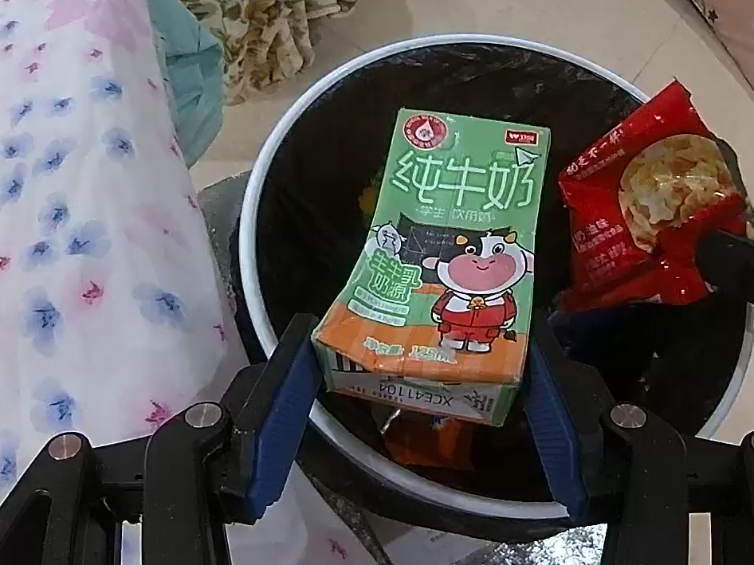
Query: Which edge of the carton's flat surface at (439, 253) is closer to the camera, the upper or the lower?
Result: Lower.
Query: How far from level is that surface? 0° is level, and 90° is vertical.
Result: 8 deg.
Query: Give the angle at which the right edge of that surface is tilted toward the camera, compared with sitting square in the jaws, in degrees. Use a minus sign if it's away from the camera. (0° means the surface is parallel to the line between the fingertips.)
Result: 1
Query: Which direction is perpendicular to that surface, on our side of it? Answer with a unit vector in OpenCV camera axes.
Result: x=-0.07, y=-0.45, z=-0.89
